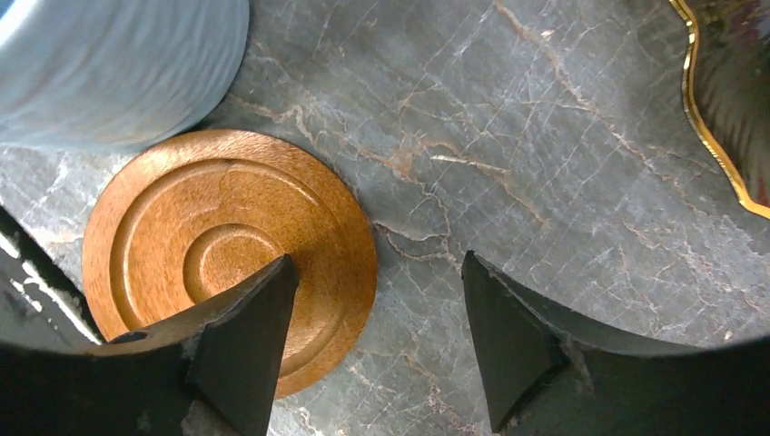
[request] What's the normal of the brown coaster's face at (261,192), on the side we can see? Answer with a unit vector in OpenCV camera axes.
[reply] x=0.14, y=0.18, z=-0.97
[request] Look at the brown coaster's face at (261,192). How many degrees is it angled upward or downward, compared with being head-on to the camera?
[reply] 7° down
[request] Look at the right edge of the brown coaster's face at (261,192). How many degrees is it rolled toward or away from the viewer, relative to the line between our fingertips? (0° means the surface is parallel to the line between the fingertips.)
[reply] 8° away
